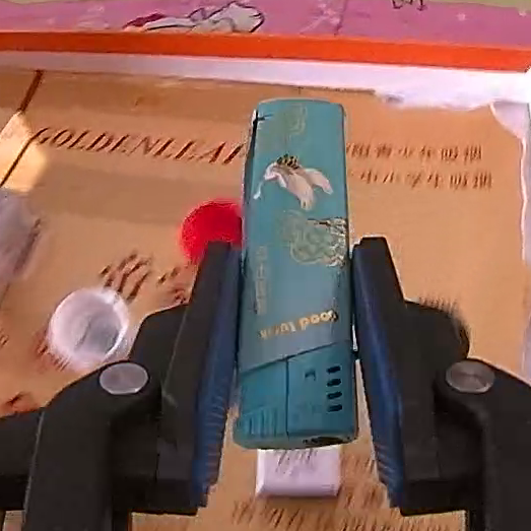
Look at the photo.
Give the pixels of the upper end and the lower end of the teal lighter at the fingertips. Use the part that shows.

(291, 99) and (296, 449)

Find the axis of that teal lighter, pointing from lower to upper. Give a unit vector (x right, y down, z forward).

[0.01, -0.91, 0.42]

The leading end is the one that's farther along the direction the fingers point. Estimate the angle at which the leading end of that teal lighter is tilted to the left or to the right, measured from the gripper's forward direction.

1° left

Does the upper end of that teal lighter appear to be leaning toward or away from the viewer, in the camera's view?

away

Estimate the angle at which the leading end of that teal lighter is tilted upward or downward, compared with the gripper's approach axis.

35° up

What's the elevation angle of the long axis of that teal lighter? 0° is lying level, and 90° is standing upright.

5°

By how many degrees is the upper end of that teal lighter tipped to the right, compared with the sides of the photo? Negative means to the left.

-1

